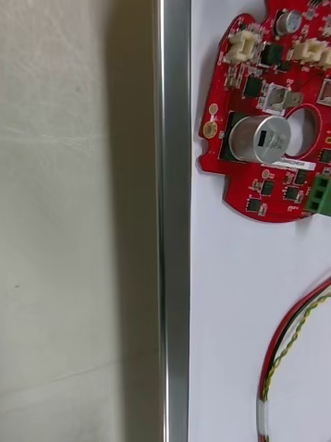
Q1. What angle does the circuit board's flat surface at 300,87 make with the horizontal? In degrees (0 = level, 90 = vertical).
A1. 5 deg

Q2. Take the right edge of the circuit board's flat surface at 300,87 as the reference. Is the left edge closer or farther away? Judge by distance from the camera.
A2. closer

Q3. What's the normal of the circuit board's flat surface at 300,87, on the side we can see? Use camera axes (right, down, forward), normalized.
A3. [0.44, 0.20, -0.88]

